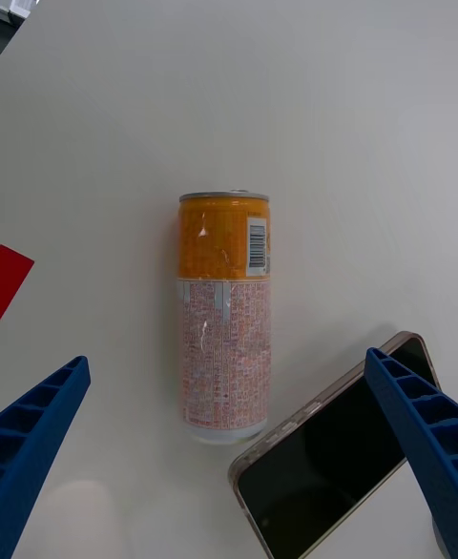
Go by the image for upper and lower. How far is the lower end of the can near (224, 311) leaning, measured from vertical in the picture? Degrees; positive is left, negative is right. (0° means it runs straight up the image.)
0
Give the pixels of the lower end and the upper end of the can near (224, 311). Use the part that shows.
(224, 443) and (224, 191)
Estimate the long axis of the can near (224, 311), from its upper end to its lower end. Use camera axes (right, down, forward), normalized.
x=0.00, y=1.00, z=0.06
